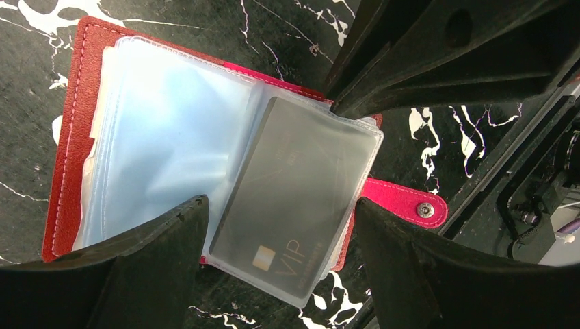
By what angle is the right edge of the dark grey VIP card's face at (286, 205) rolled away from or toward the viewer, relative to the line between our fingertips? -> 4 deg toward
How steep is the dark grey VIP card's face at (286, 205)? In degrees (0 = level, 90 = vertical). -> 29 deg
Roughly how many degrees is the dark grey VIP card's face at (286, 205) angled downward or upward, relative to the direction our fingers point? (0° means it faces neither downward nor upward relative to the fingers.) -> 45 deg up
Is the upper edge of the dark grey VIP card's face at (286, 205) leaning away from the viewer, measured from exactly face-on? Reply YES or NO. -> NO
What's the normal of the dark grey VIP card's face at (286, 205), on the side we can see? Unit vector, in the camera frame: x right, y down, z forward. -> x=-0.05, y=0.09, z=-1.00
